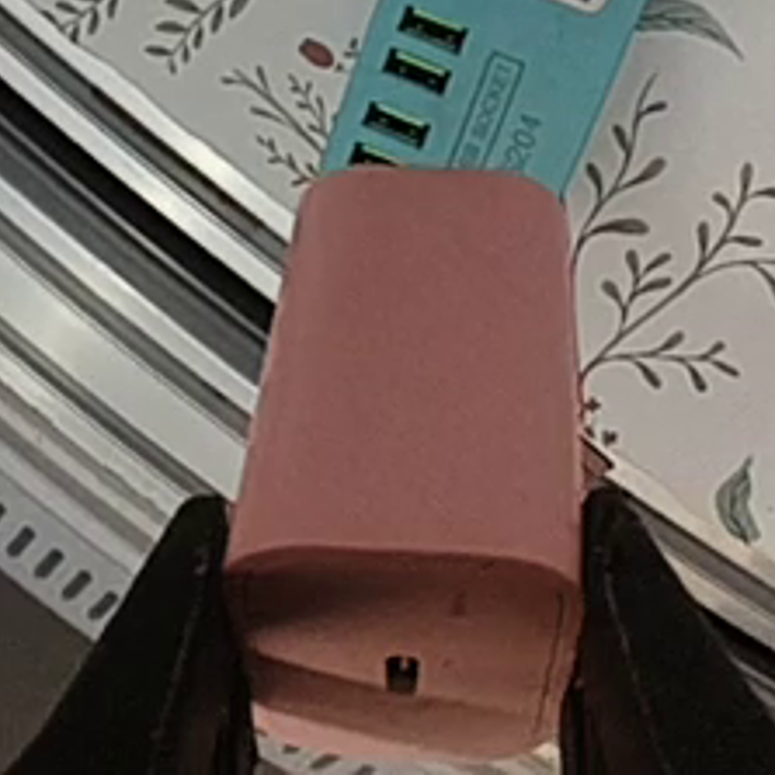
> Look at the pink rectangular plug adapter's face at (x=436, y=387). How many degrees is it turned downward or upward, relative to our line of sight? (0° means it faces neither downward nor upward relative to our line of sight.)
40 degrees upward
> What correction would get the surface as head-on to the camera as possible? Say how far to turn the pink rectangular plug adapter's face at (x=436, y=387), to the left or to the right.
turn it 4 degrees to the left
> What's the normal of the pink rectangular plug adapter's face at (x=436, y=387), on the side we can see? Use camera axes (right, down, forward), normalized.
x=0.02, y=-0.64, z=-0.77
